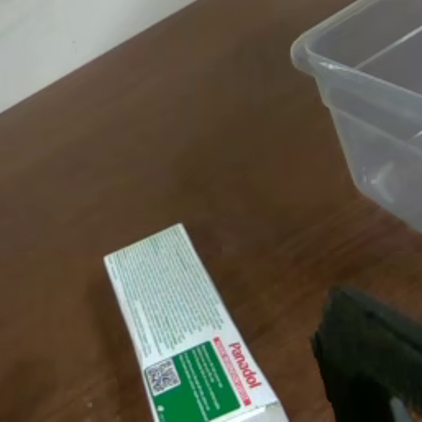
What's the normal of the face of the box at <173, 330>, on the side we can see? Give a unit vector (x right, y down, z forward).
x=-0.25, y=-0.74, z=-0.62
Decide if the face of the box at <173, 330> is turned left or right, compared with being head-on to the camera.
left
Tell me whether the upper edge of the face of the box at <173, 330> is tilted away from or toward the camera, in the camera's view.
away
